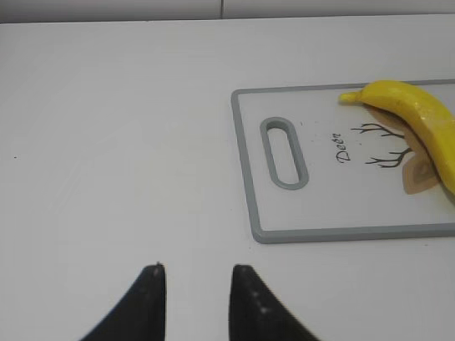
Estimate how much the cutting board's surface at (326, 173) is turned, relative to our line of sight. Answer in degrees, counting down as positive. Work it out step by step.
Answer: Normal (right, down, forward): [0.04, -0.66, -0.75]
Result: -42
